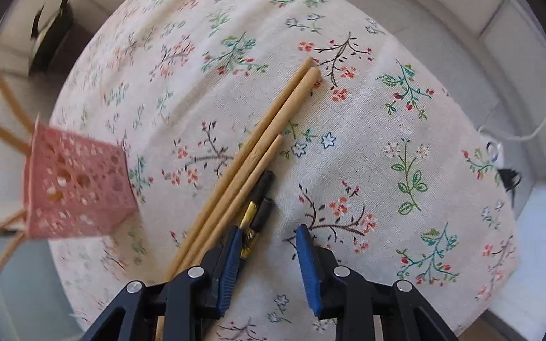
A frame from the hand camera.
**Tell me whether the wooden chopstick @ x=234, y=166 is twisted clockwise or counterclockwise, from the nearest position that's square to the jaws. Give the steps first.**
Ends: upper x=312, y=58; lower x=166, y=280
Axis, lower to upper (right, down, forward): x=0.56, y=-0.83, z=-0.03
Fingers: x=-0.02, y=-0.21, z=0.98
Result: CW

